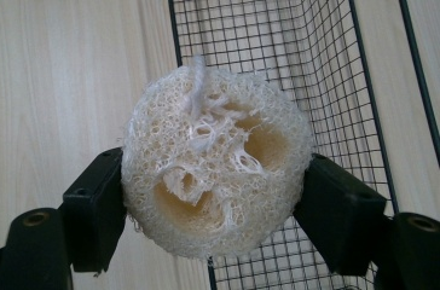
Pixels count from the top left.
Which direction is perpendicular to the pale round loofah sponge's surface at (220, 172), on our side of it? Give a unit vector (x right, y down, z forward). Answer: x=0.22, y=0.14, z=-0.97
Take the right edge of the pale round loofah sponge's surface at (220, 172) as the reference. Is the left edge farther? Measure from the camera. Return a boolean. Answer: false
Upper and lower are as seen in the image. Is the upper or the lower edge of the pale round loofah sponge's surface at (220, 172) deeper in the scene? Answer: lower
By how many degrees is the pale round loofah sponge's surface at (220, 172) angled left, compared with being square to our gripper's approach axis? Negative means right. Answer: -4
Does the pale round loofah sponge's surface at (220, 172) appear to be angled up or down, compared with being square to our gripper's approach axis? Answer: up
